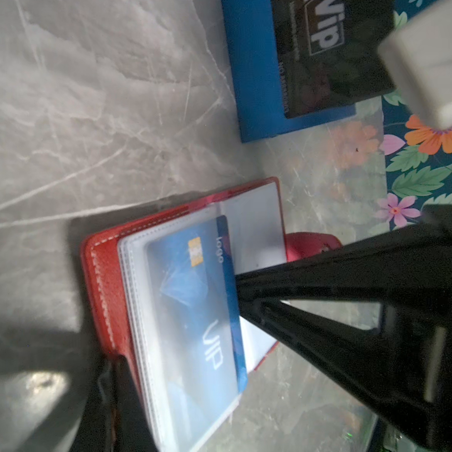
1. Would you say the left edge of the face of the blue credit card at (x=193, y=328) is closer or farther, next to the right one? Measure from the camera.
Closer
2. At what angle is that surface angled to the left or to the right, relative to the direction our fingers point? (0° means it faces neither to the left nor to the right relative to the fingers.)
40° to the right
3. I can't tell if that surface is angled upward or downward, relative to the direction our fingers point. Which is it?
Upward
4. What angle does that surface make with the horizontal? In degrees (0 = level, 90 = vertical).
1°
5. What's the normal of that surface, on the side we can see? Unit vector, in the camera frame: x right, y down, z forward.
[0.86, -0.01, -0.51]
